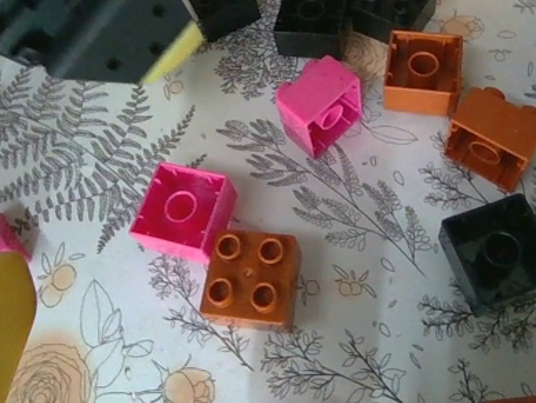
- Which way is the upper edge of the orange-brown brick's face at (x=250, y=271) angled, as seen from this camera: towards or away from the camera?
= away from the camera
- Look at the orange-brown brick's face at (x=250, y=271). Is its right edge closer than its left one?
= yep
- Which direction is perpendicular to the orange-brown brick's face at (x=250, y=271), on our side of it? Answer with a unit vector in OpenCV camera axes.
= x=-0.15, y=-0.40, z=-0.91
